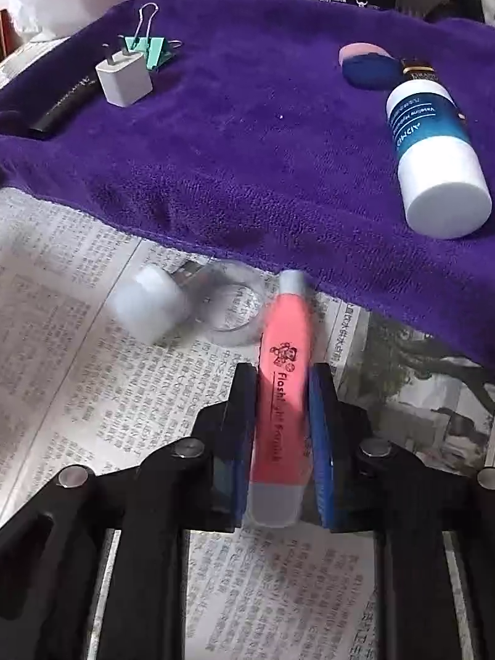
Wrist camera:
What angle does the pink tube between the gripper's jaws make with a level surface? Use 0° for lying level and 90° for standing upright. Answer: 1 degree
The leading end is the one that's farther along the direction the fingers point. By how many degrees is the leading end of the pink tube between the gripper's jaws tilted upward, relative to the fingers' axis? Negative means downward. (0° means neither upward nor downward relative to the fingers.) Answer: 46
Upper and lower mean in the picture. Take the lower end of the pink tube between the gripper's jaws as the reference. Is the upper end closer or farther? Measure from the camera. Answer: farther
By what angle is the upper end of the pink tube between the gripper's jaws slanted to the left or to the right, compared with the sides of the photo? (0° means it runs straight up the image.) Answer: 3 degrees to the right
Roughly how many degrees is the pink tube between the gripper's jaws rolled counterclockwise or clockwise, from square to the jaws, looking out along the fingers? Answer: 4 degrees clockwise
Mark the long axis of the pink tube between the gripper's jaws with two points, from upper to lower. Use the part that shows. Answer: x=290, y=270 and x=275, y=528
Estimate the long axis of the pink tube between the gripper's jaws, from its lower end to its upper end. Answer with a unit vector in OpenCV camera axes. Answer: [0.10, -0.93, 0.36]
